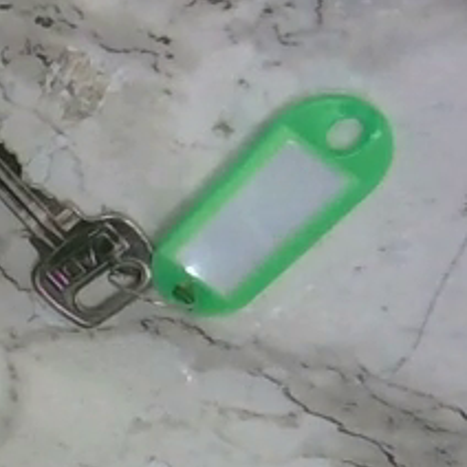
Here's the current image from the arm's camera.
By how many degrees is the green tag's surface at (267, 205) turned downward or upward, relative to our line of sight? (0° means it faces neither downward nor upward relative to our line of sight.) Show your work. Normal (right, down, forward): [0.11, 0.32, -0.94]
Result: downward by 18 deg
